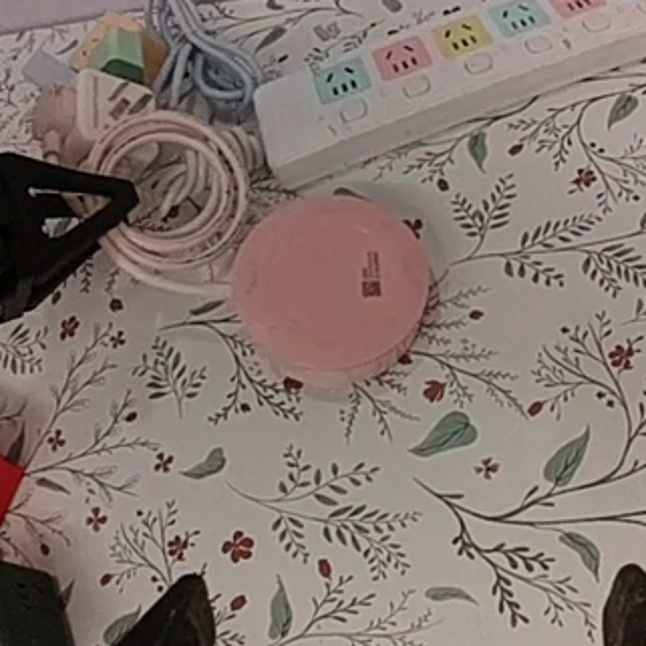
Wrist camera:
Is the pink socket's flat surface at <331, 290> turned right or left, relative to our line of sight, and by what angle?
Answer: left by 6 degrees
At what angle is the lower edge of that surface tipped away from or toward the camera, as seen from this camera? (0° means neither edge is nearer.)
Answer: toward by 26 degrees
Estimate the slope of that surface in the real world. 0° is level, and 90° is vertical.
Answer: 13 degrees
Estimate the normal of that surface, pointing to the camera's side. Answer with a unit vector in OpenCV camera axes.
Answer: [-0.11, -0.39, -0.92]
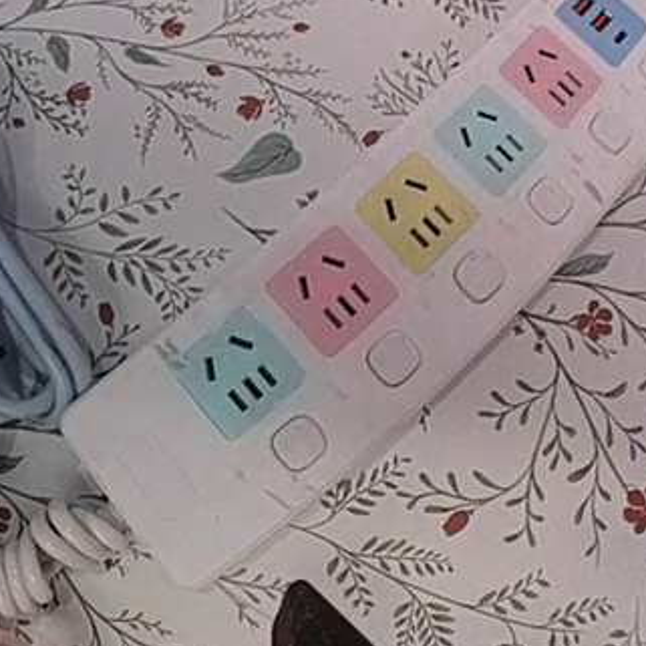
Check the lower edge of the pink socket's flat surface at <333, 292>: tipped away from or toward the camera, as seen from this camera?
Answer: toward
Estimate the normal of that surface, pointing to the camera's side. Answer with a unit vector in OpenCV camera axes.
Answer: [0.05, -0.20, -0.98]
